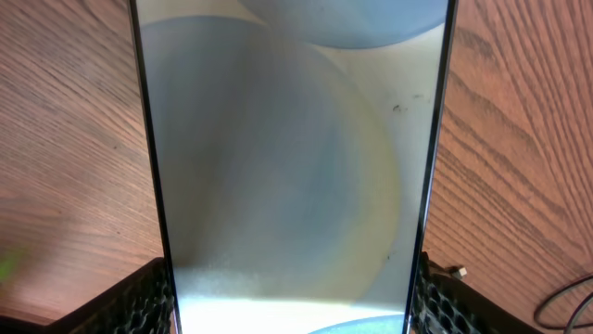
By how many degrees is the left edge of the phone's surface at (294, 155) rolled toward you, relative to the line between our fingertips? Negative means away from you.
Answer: 0
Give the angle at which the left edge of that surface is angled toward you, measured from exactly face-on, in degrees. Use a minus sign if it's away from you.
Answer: -1
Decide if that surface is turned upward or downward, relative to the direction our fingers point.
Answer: Upward.
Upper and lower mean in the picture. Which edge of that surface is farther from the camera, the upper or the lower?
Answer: The lower edge.
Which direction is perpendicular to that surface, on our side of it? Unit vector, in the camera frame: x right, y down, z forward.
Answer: x=-0.01, y=0.27, z=-0.96
